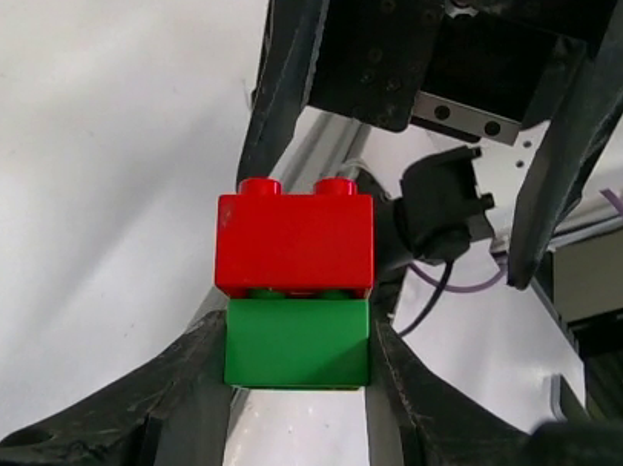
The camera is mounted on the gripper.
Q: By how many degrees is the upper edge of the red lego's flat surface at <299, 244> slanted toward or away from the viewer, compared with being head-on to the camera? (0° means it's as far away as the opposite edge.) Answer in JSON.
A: {"direction": "away", "degrees": 12}
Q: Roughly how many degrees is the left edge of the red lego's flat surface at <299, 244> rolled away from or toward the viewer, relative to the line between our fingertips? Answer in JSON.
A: {"direction": "toward", "degrees": 2}
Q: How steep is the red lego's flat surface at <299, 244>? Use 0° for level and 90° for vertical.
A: 49°
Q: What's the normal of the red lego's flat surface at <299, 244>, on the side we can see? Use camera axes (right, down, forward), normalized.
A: [0.02, -0.22, -0.98]
